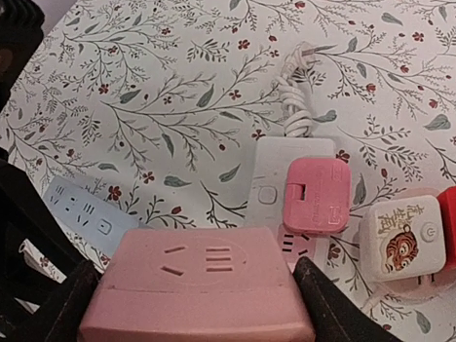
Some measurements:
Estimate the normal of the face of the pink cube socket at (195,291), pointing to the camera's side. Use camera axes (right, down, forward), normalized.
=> (0.00, -0.96, -0.28)
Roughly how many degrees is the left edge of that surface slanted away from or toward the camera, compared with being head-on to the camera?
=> 2 degrees away from the camera
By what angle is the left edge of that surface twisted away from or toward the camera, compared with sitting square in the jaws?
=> 0 degrees
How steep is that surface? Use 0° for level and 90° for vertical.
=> 54 degrees
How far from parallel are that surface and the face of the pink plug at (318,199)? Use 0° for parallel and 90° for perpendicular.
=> 53 degrees
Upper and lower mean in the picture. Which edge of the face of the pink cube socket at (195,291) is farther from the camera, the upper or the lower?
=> the upper edge
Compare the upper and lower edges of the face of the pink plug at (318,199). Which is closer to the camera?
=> the lower edge
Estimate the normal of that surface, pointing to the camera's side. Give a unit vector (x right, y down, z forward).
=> (-0.27, -0.37, -0.89)
